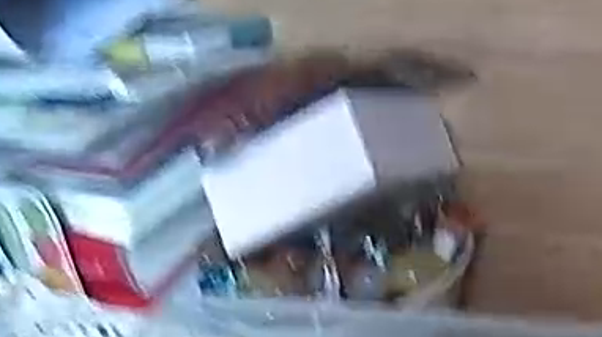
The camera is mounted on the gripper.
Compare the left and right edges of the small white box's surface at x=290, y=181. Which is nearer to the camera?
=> right
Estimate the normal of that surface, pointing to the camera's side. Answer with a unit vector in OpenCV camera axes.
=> x=-0.50, y=0.17, z=-0.85
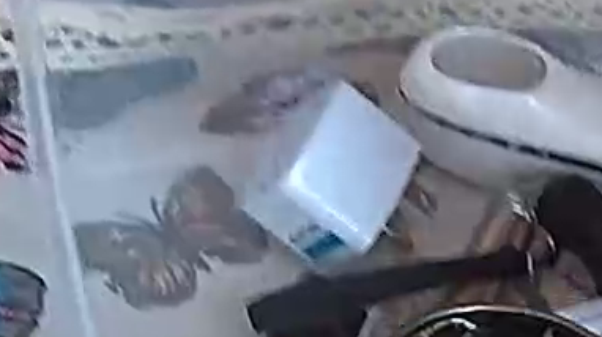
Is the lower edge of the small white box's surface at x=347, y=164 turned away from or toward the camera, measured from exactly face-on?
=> toward
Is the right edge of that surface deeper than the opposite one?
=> yes
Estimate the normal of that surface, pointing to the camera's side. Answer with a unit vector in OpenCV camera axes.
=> x=0.48, y=-0.29, z=-0.83
